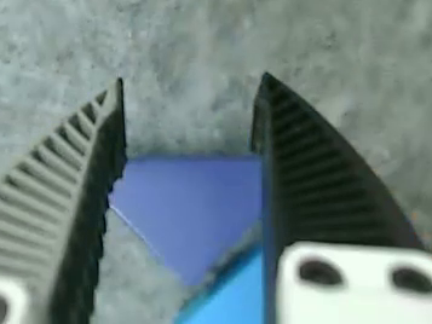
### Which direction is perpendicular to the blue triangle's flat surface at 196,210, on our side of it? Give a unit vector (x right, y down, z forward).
[0.09, 0.19, -0.98]

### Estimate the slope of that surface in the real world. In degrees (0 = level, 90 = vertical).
5°

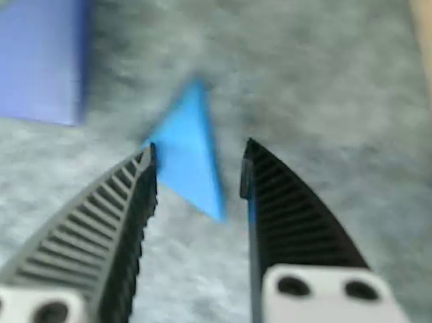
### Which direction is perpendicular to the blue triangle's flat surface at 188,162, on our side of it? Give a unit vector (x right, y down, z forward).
[-0.09, 0.54, -0.84]

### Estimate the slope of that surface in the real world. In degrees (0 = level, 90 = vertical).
11°

